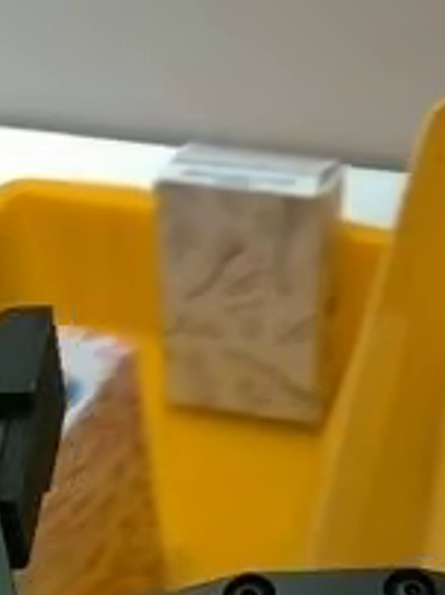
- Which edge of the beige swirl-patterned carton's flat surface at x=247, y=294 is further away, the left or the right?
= left
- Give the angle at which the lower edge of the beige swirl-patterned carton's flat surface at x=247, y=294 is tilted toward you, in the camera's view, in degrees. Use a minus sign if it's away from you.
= -31
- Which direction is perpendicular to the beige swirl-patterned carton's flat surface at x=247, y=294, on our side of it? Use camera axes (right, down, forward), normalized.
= (-0.28, 0.50, -0.82)
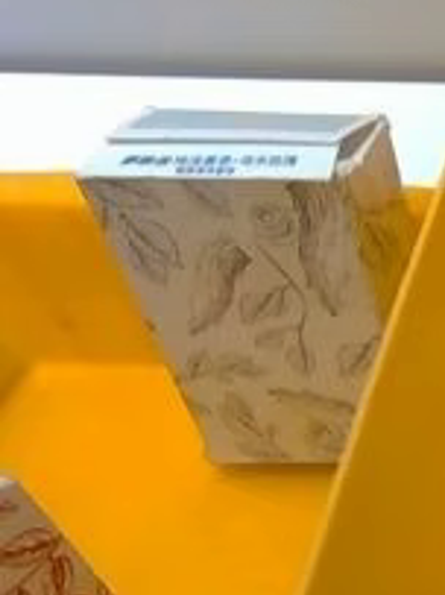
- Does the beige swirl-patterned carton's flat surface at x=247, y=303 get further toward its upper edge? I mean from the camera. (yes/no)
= no
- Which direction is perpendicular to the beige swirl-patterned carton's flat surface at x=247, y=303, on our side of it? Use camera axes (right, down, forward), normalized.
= (-0.34, 0.62, -0.71)
